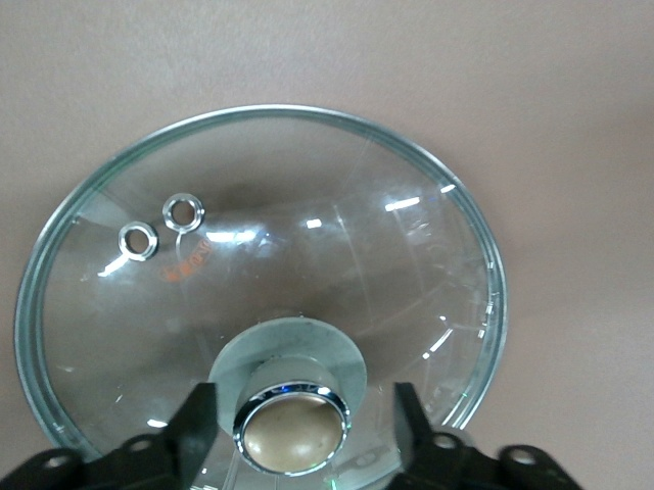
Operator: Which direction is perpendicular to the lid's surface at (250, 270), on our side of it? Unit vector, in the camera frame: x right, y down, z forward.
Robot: x=0.15, y=0.26, z=-0.95
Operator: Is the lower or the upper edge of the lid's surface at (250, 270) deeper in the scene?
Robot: The lower edge.
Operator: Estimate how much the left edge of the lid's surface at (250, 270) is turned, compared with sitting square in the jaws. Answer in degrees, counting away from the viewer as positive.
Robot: -9
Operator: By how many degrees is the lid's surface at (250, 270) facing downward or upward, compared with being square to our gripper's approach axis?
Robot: Downward by 11 degrees.
